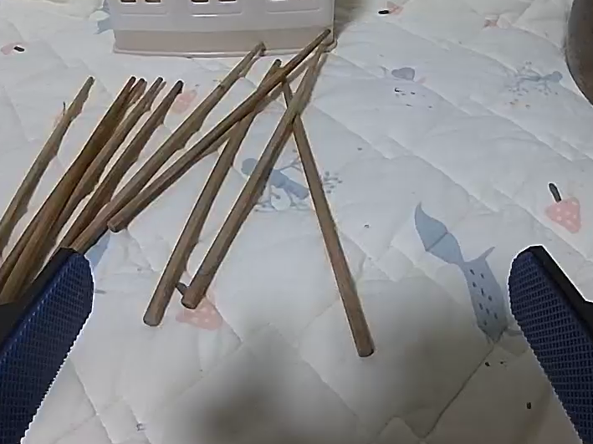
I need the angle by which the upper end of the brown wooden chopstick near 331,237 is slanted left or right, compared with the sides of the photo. 17 degrees left
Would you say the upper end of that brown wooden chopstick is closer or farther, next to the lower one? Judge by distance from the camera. farther
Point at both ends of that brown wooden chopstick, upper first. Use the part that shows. 295,117 and 367,356
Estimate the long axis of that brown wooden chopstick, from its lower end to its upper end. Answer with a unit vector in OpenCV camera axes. (-0.19, -0.75, 0.63)
